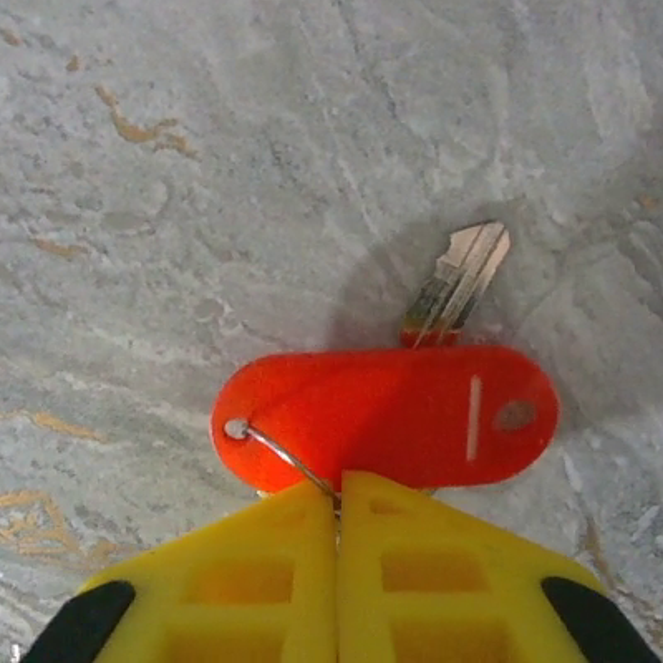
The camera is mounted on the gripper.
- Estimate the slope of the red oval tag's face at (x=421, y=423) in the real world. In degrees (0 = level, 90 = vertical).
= 4 degrees
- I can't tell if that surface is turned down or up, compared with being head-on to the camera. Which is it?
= down
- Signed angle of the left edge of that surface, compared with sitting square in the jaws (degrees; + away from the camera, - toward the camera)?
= -1
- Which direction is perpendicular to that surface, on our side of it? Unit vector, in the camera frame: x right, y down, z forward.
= (0.01, 0.25, -0.97)
